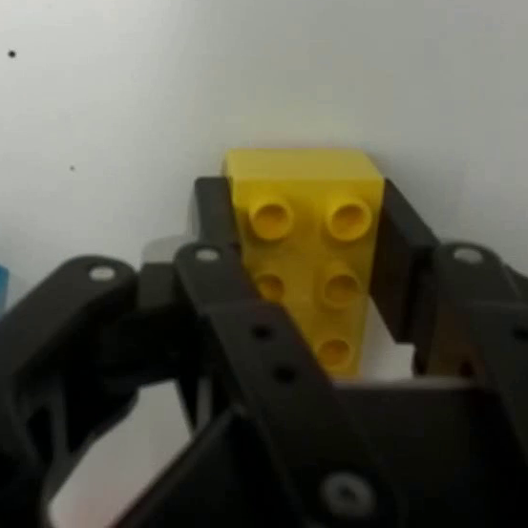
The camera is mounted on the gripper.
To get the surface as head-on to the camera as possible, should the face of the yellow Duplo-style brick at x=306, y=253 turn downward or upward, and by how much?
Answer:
Turn it 22° upward
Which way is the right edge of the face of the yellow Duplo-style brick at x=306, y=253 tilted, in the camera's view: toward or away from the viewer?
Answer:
Away from the viewer
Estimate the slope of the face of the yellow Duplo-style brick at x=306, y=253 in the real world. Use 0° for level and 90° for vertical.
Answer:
8°
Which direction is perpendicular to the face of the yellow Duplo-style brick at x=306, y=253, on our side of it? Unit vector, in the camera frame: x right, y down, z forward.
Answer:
(0.16, 0.38, -0.91)
